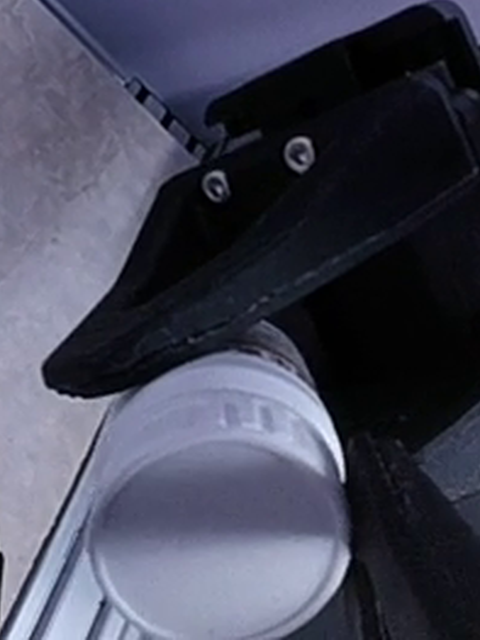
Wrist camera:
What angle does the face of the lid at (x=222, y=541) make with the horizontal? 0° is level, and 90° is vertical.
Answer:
57 degrees.
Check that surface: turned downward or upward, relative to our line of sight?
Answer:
Downward.
